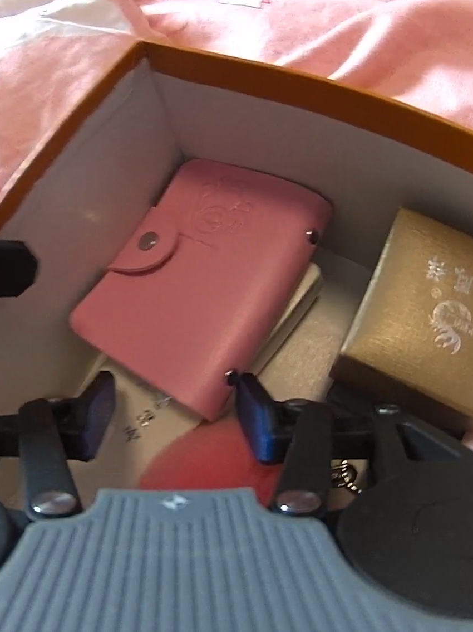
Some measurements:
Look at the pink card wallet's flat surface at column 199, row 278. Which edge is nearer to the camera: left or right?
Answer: the right edge
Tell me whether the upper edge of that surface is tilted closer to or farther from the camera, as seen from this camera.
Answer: farther from the camera
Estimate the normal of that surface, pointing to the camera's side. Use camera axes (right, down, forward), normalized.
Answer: [-0.17, -0.30, -0.94]
